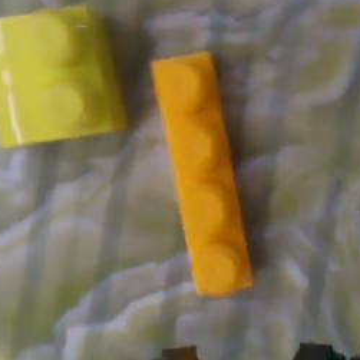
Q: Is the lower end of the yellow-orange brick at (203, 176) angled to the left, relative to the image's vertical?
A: Nope
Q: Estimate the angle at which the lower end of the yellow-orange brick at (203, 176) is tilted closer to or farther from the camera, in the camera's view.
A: Farther from the camera by 5 deg
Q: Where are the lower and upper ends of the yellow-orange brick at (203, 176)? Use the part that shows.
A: (223, 295) and (182, 56)
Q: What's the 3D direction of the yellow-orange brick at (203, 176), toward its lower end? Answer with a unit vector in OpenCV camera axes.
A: [0.17, 0.98, 0.08]
